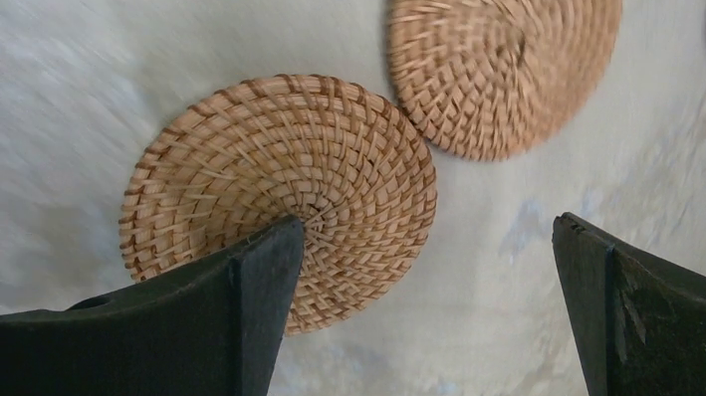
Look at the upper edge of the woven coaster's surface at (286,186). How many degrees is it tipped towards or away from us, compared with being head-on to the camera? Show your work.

Normal (right, down, forward): (0.24, 0.49, -0.84)
Result: Towards by 28 degrees

